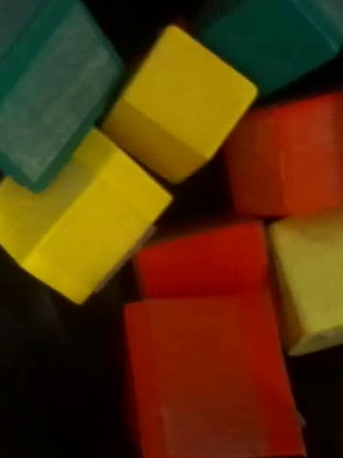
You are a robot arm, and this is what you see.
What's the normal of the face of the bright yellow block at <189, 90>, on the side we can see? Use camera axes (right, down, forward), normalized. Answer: (0.12, 0.17, -0.98)
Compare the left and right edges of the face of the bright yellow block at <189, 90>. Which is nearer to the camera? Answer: The left edge
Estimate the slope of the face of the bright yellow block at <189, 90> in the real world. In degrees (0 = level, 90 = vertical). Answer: 2°
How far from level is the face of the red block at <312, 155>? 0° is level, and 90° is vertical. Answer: 7°
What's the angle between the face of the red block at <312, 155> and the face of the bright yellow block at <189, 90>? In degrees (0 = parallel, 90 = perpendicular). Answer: 7°
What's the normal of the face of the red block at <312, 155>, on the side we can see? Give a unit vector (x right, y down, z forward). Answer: (0.01, 0.23, -0.97)
